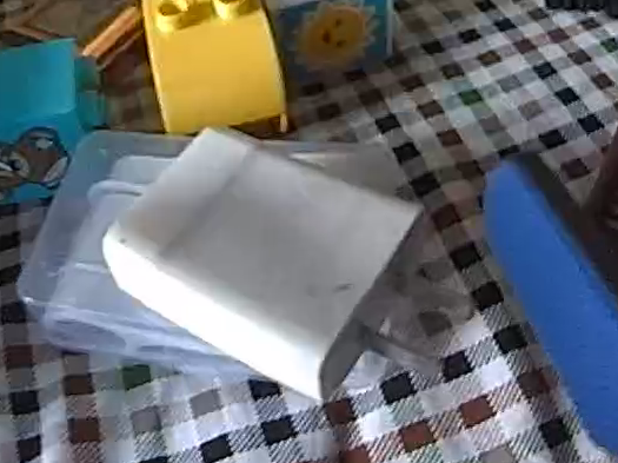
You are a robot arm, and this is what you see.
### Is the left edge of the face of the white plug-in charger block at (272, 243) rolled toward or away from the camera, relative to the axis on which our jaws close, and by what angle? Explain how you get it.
Normal (right, down, forward): (-0.06, -0.55, -0.84)
Line between the fingertips: (0.99, -0.03, 0.16)
Result: 10° away from the camera

